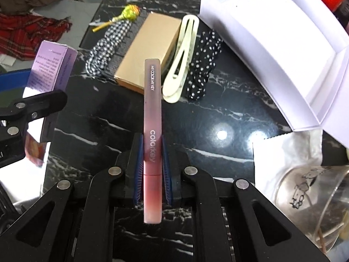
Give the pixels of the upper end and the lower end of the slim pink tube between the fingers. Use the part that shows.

(152, 59) and (153, 223)

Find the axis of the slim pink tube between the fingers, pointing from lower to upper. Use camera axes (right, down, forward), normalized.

x=-0.03, y=-1.00, z=0.07

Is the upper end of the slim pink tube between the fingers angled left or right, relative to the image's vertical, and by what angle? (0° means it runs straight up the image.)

0°

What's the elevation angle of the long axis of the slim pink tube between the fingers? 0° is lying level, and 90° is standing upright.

2°

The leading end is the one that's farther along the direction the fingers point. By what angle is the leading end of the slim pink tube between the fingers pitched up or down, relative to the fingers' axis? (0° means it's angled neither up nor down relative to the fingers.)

58° up

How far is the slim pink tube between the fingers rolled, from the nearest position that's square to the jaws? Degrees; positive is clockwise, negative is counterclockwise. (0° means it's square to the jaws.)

-1

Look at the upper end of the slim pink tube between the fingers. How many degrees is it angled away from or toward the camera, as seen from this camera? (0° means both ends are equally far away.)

0°

